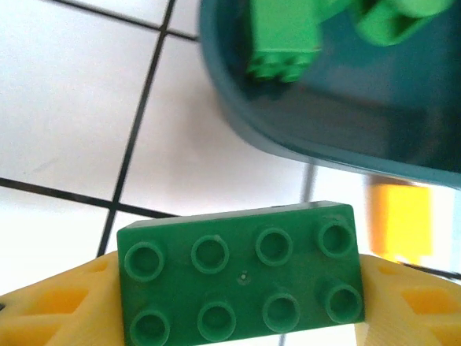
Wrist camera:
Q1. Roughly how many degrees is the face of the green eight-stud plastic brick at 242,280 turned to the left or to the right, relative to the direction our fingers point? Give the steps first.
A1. Normal (right, down, forward): (0.04, -0.02, -1.00)
Fingers: (0.02, -0.48, 0.87)
Result: 4 degrees right

